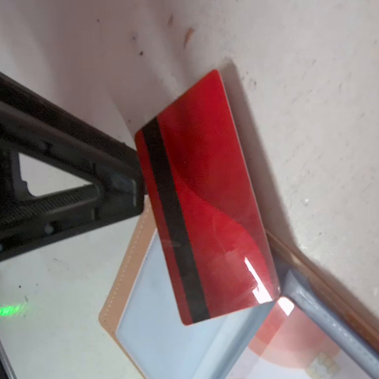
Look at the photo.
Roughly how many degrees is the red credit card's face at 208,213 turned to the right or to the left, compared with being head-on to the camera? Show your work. Normal (right, down, forward): x=-0.69, y=-0.06, z=-0.72
Result: 41° left.
